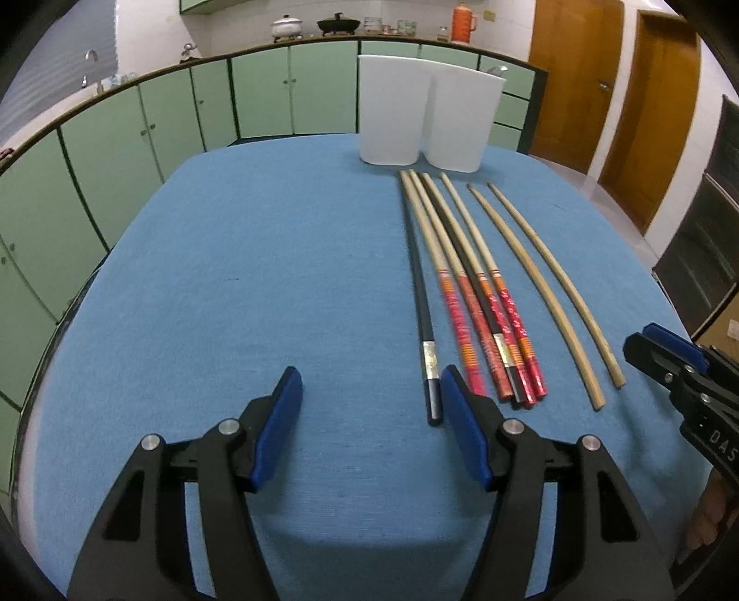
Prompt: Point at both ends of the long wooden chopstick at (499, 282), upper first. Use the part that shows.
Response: (441, 173) and (542, 398)

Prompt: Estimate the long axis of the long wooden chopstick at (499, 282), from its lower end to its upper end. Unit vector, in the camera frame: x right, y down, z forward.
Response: x=-0.03, y=-0.75, z=0.66

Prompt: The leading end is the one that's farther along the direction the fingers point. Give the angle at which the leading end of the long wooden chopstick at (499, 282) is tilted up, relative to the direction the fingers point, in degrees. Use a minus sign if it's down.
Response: 34

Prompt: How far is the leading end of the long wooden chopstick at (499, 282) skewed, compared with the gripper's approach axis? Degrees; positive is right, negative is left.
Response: -2

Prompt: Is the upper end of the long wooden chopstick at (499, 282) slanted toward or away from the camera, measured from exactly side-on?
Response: Away from the camera.

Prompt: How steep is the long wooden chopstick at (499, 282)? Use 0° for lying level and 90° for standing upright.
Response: 1 degree.

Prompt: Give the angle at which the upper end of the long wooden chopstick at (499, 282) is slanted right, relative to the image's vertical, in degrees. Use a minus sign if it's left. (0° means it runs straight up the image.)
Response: -24

